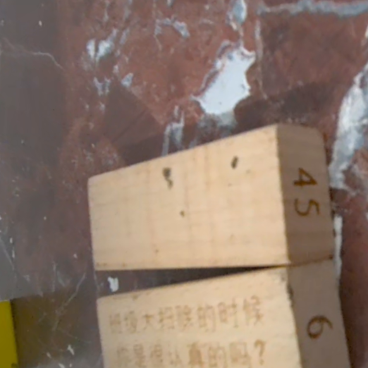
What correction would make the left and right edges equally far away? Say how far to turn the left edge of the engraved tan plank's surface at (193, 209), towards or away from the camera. turn it 54 degrees towards the camera
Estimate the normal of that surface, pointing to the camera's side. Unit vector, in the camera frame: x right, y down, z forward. (-0.82, 0.02, -0.57)
